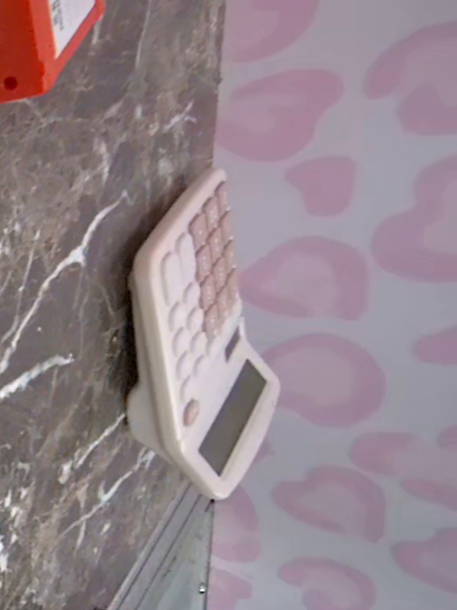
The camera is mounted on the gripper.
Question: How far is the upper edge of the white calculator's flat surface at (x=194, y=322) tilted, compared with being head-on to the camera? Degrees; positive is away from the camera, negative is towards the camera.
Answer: 4

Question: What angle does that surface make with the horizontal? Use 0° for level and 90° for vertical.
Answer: 8°

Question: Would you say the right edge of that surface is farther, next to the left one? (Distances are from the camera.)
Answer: yes

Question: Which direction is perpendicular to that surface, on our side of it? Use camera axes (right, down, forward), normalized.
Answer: (0.97, -0.03, -0.25)

